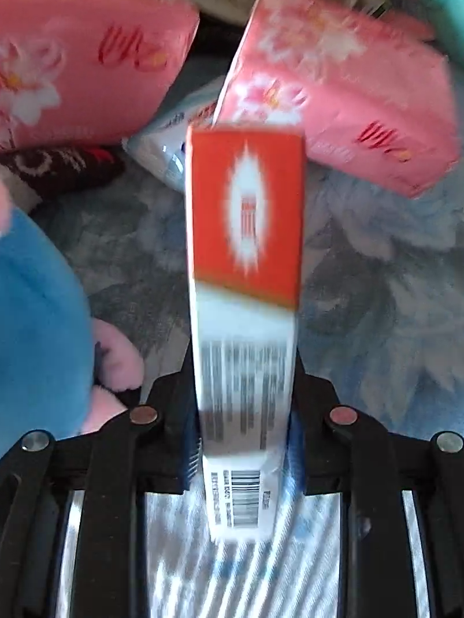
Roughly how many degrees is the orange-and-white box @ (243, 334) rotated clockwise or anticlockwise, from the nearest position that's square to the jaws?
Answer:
Anticlockwise by 2°.
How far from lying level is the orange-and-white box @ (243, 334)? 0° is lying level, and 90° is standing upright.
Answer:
36°.
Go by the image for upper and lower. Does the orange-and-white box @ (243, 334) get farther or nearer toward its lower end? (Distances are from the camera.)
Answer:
Farther.
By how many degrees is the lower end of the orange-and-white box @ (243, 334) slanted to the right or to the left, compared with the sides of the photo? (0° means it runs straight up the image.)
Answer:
Right by 1°.
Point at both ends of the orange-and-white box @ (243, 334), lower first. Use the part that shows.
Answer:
(247, 543) and (239, 123)
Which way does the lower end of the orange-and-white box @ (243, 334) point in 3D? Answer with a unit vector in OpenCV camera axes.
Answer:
(0.03, 0.91, 0.42)
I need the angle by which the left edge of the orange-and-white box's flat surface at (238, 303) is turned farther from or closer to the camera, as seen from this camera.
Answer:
Closer by 1°.
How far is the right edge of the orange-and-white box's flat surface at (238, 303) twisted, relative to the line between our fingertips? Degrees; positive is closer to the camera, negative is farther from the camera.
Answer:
0
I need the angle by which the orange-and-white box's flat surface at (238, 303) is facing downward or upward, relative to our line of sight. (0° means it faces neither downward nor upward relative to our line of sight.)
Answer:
Down by 25°.
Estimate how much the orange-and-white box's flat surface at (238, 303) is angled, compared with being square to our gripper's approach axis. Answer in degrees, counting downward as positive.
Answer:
3
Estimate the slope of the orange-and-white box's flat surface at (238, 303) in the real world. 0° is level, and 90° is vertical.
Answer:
37°.
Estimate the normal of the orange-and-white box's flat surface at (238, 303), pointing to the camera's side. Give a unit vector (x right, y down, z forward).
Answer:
(-0.01, 0.44, -0.90)
